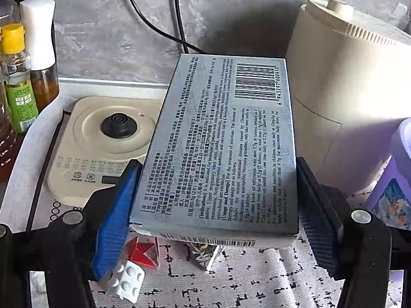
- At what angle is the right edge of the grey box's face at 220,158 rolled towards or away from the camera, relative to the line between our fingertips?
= 2 degrees towards
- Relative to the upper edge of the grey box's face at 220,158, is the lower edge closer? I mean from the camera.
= yes
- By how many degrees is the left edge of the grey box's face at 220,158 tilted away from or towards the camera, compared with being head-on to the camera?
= 1 degree away
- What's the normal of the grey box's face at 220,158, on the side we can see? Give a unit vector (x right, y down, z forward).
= x=-0.05, y=-0.56, z=-0.83
